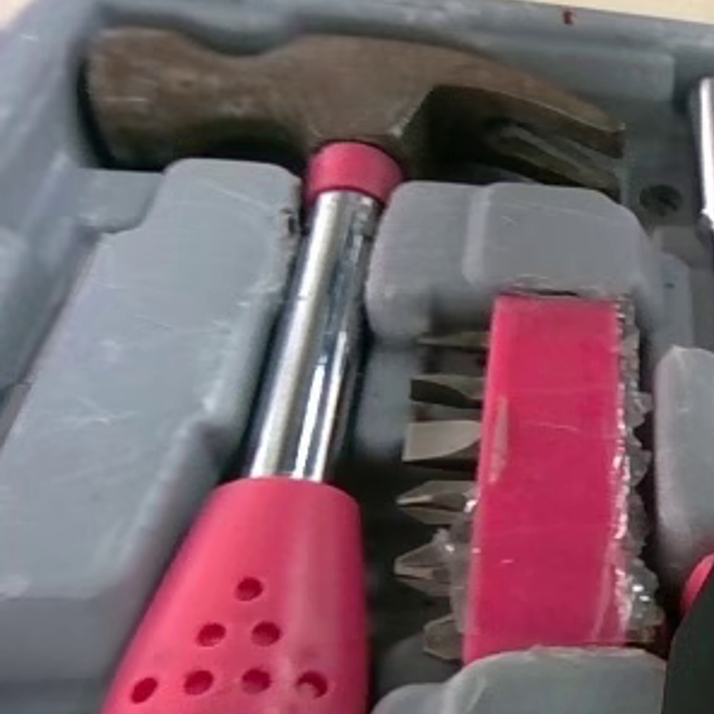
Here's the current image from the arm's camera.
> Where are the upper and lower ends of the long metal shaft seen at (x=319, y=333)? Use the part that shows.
(x=349, y=190) and (x=288, y=480)
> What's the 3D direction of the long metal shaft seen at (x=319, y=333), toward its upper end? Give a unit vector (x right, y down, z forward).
[0.13, -0.82, 0.56]
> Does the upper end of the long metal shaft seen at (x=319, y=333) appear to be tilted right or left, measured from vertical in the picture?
right
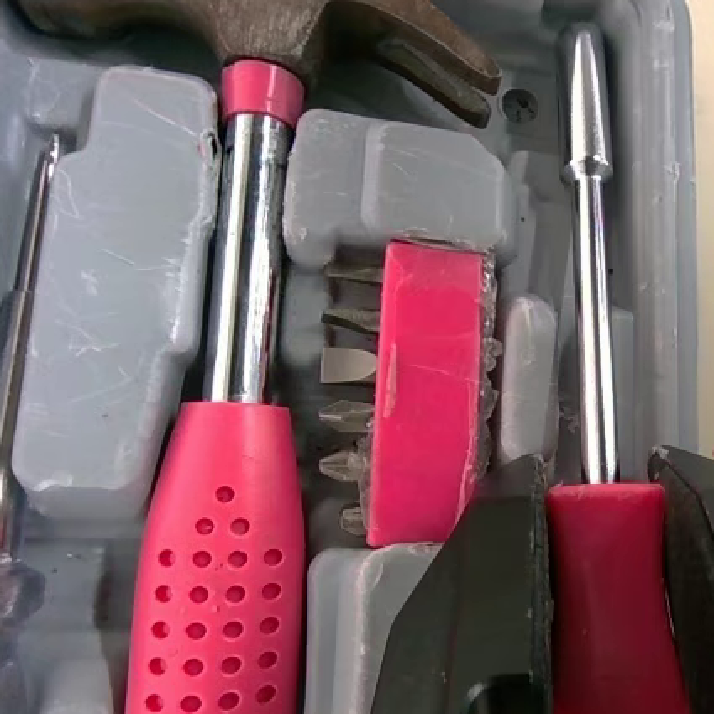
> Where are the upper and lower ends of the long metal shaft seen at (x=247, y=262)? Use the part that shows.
(x=260, y=114) and (x=236, y=402)
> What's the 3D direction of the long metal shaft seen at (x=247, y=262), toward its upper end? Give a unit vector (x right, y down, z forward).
[0.06, -0.98, 0.17]
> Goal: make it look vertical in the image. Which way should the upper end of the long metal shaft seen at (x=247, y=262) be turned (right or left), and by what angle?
turn it left by 5°
